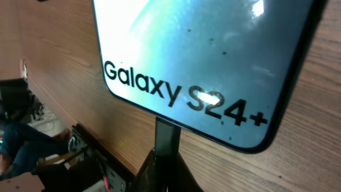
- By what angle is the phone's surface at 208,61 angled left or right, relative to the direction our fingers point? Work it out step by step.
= Normal (right, down, forward): (-0.54, 0.34, -0.77)
Fingers: (0.00, -0.42, 0.91)
Result: 33° left
